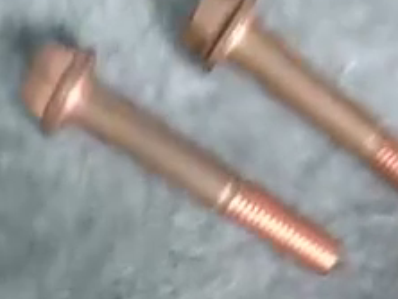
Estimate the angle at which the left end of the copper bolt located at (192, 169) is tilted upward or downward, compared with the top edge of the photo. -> up by 32°
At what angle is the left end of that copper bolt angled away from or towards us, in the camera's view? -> towards by 5°
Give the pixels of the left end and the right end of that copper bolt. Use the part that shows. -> (29, 66) and (338, 260)
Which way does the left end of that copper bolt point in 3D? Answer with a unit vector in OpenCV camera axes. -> (-0.85, -0.51, -0.07)
